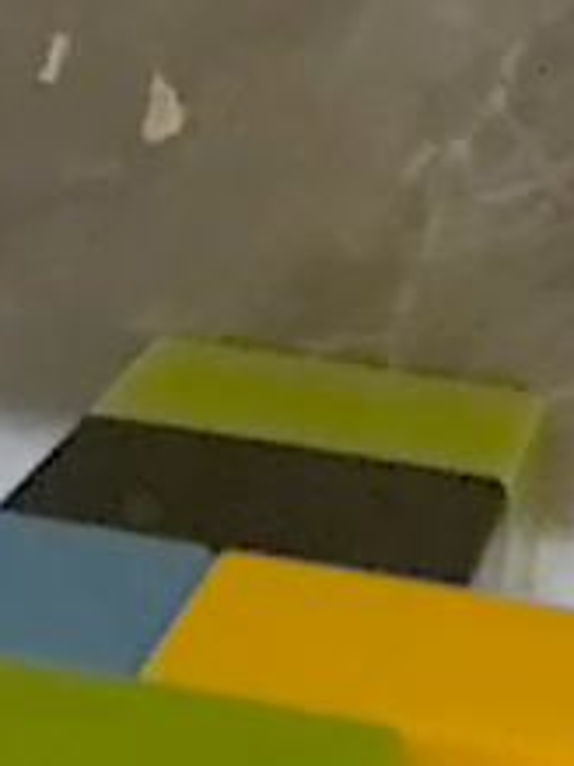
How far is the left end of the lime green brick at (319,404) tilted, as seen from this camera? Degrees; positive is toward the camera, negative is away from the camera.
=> -12
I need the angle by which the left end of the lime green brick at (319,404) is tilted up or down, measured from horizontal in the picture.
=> 9 degrees up.
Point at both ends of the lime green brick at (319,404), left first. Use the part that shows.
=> (101,369) and (538,440)
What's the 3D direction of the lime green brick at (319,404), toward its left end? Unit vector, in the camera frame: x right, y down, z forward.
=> [-0.96, -0.14, 0.22]
